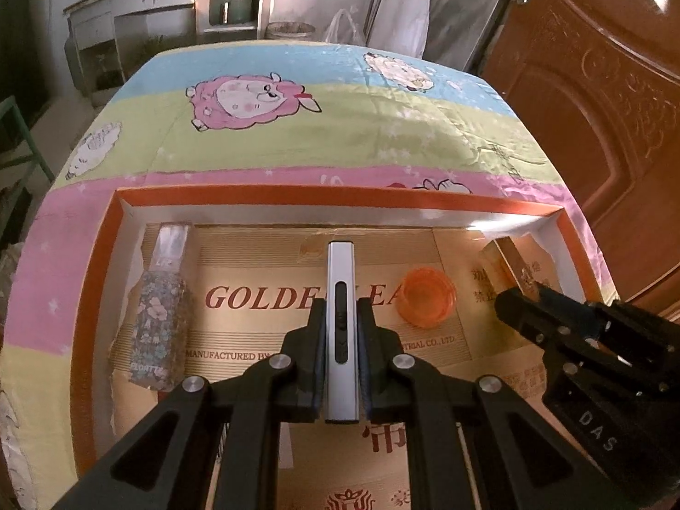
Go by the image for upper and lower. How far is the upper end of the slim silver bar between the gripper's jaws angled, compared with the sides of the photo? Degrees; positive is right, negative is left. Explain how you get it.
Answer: Ends: upper [340, 241]; lower [344, 422]
Result: -1
